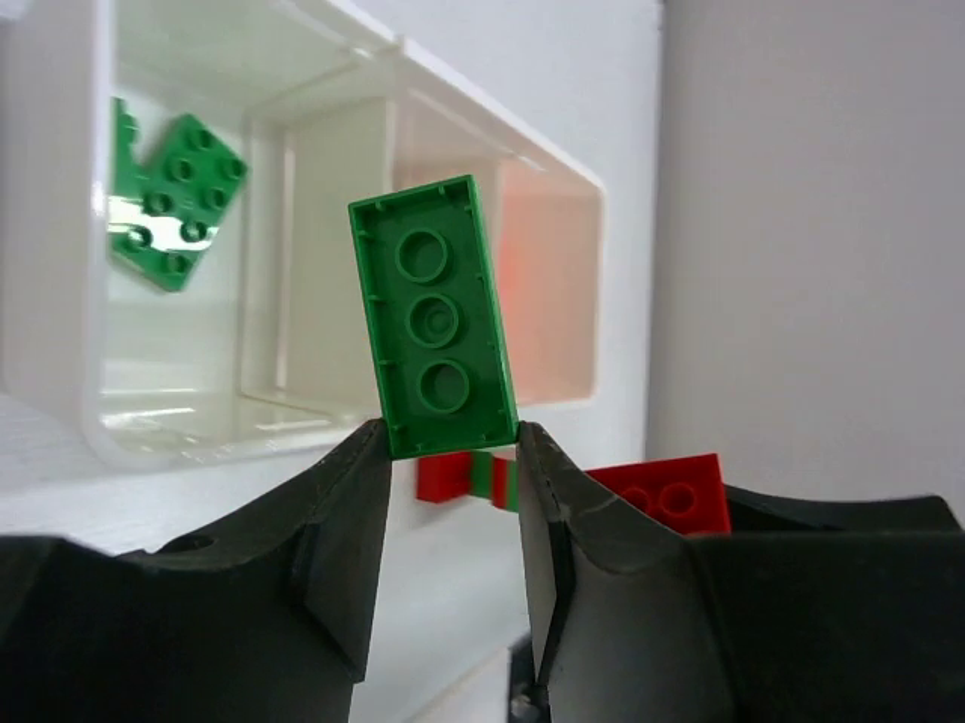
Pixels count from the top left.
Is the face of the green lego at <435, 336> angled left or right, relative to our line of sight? left
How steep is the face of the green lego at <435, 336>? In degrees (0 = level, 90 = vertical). 69 degrees
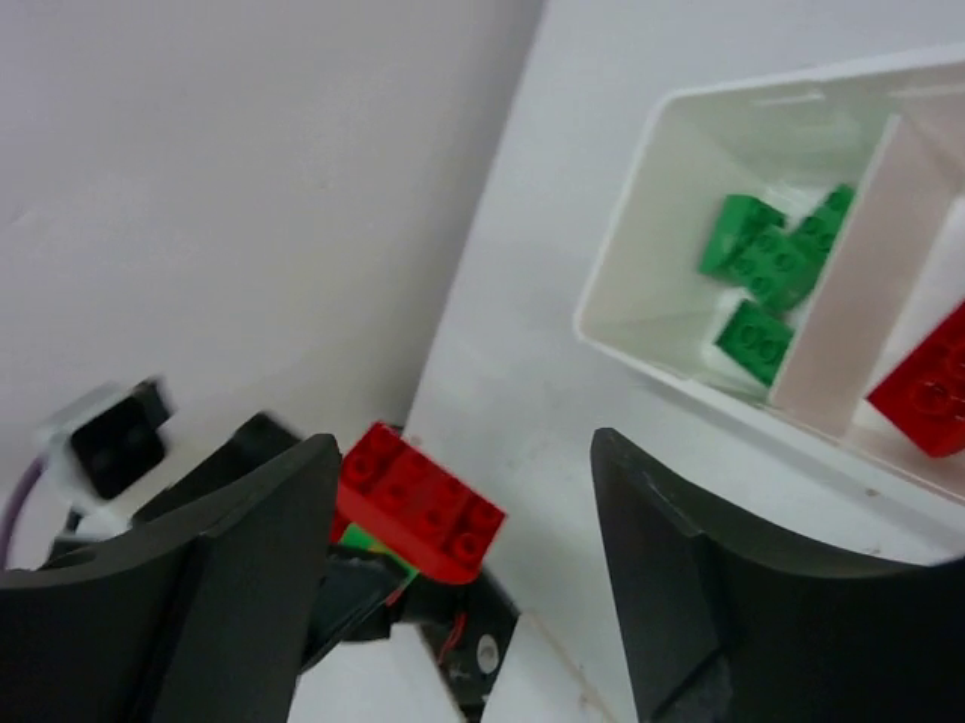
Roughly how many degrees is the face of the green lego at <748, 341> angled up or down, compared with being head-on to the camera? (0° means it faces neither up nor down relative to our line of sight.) up by 11 degrees
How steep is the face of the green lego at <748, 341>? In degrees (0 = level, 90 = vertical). 8 degrees
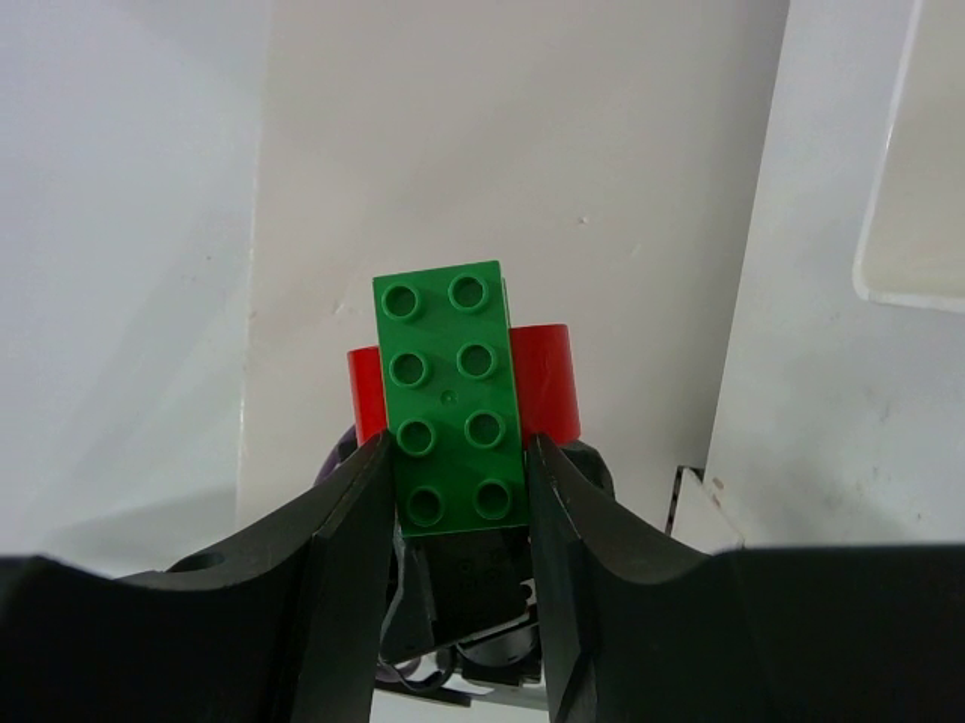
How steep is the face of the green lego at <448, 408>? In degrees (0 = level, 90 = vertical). 88 degrees
